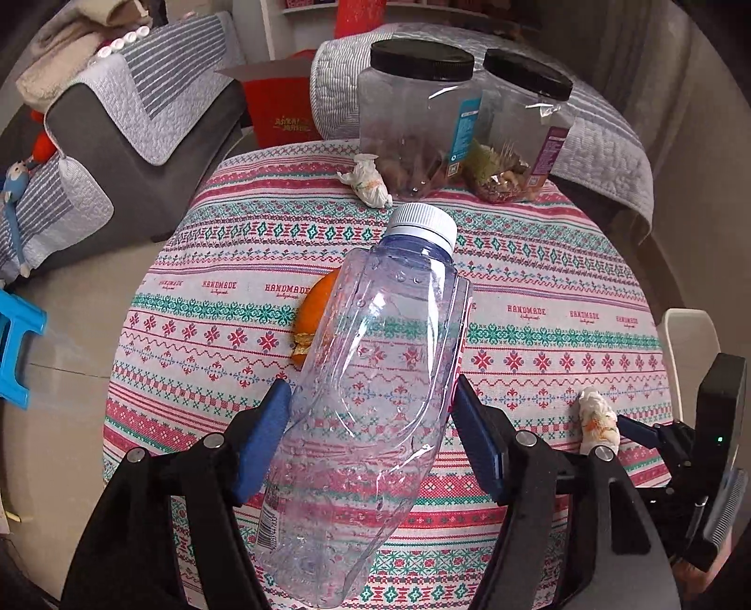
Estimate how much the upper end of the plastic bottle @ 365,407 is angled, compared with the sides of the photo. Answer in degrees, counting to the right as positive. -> 20
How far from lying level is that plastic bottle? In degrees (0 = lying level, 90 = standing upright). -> 13 degrees
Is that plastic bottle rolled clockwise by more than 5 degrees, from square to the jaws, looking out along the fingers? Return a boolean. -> true
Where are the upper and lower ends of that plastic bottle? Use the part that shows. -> 433,206 and 289,598
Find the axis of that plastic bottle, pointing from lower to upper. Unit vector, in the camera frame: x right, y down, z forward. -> [0.33, -0.92, 0.20]
